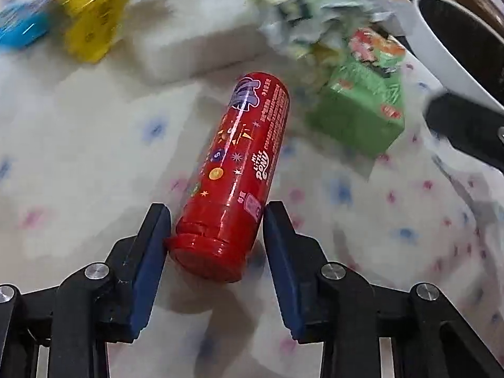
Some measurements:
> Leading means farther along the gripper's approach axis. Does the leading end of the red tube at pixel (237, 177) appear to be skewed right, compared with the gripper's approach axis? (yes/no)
yes
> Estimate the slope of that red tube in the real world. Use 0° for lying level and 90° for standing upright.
1°
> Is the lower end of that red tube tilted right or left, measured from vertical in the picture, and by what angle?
19° left
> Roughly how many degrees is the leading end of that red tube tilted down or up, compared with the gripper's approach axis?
37° up
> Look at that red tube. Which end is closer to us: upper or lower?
lower
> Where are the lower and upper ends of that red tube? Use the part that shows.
(202, 278) and (270, 74)
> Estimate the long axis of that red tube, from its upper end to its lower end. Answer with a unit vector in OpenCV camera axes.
[-0.25, 0.85, -0.47]
